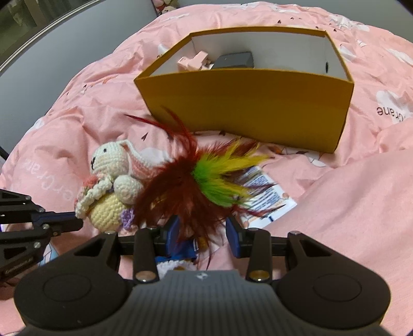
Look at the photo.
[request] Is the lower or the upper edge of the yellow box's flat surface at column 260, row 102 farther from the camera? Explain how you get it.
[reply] Normal (right, down, forward): (-0.36, 0.78, -0.51)
Result: lower
